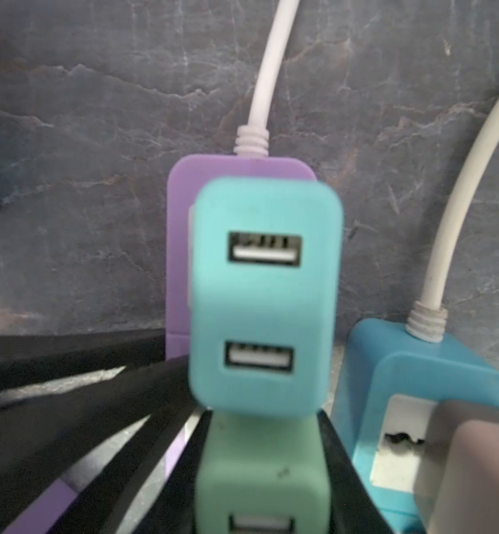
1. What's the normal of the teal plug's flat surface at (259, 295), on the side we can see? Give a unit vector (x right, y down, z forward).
[-0.12, 0.16, -0.98]
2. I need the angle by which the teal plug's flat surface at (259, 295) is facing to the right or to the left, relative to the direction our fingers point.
Left by 6 deg.
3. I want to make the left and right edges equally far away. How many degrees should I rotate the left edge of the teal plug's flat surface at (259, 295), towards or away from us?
Turn it towards us by 5 deg.
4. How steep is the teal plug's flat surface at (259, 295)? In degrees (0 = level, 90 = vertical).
3 deg.
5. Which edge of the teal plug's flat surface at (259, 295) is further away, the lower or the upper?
Lower.
